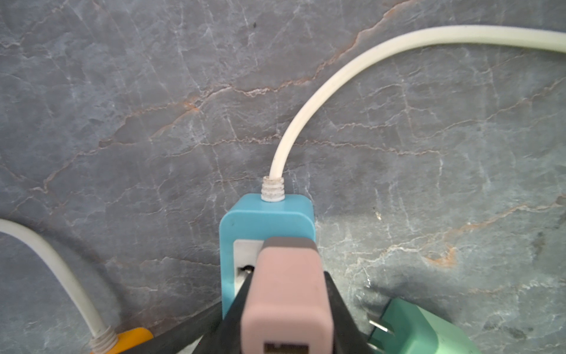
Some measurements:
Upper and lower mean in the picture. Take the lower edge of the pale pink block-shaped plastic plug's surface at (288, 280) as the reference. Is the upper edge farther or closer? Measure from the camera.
Farther

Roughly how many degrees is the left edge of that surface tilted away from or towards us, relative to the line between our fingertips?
1 deg towards

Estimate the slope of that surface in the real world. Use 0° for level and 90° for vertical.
90 deg

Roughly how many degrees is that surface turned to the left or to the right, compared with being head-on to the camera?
3 deg right

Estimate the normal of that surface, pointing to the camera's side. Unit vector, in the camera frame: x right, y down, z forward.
(0.02, -0.99, -0.17)

